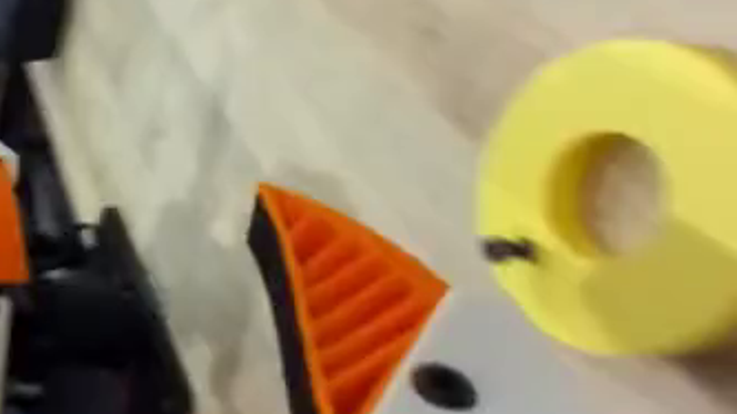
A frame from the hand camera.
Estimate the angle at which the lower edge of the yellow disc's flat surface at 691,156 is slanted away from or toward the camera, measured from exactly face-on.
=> 4 deg toward
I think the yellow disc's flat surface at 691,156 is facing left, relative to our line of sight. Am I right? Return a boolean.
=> true
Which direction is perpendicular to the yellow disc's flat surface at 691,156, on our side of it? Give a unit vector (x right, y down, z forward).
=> [-0.80, -0.03, -0.60]
